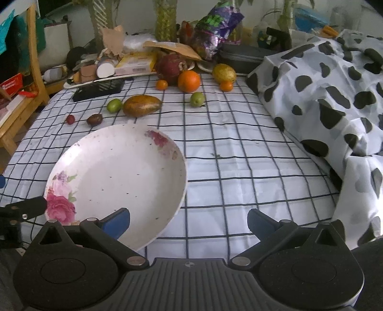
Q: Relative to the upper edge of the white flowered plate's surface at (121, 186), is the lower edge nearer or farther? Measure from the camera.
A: Nearer.
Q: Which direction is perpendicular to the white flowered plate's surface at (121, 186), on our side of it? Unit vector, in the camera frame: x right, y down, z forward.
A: x=0.00, y=-0.65, z=-0.76
